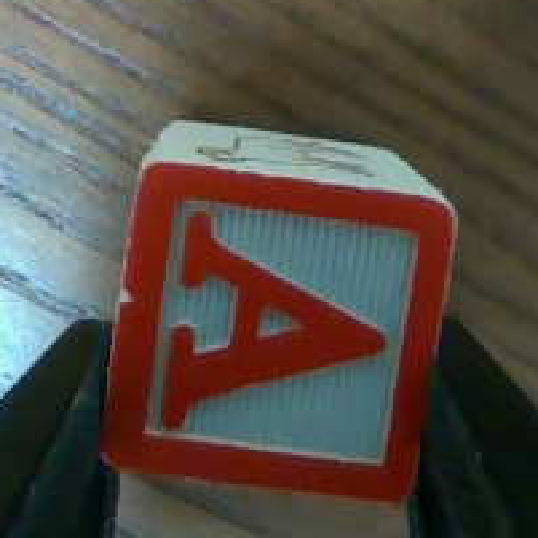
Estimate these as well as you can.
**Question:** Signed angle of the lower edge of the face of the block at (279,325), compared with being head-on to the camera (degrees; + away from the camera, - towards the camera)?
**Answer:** 20

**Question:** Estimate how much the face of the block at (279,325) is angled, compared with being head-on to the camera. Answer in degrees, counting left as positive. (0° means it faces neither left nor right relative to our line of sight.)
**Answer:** -1

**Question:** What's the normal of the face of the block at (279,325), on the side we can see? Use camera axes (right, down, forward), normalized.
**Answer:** x=0.00, y=0.28, z=-0.96

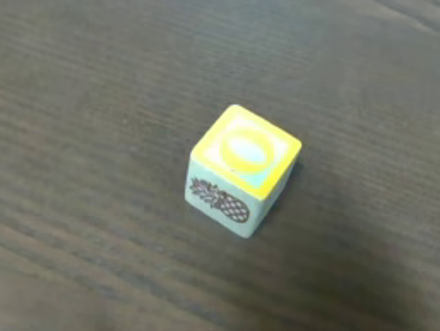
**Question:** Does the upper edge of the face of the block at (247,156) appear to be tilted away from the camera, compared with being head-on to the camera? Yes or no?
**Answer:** Yes

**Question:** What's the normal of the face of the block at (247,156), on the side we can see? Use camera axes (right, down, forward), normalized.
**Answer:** x=0.12, y=-0.52, z=-0.85

